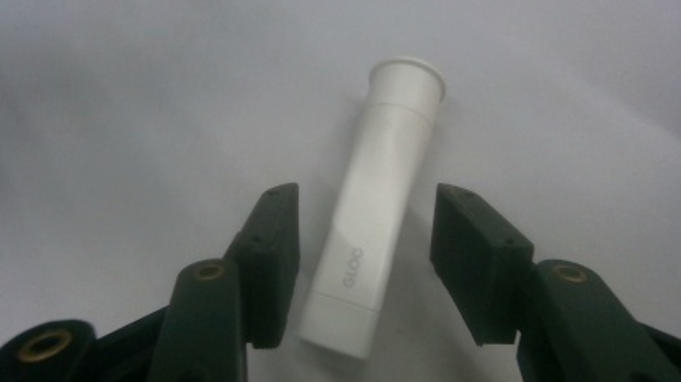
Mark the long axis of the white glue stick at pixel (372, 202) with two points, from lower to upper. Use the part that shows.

(328, 347) and (414, 59)

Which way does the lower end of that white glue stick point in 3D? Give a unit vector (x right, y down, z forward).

(-0.30, 0.89, -0.34)

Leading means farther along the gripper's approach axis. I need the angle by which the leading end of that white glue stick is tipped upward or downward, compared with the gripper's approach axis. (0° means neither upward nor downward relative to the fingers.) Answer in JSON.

{"direction": "up", "degrees": 51}

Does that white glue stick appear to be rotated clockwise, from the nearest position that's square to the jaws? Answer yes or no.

Yes.

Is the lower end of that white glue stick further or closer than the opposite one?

Closer.

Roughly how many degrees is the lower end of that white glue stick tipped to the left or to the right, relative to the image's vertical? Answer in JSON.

{"direction": "left", "degrees": 17}

